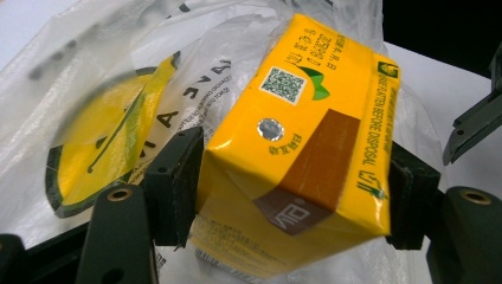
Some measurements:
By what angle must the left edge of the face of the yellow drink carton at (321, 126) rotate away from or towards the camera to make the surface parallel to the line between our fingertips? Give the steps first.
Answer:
Normal (right, down, forward): [0.18, -0.48, -0.86]
Line between the fingertips: [1.00, 0.00, 0.00]
Result: Turn it 10° away from the camera
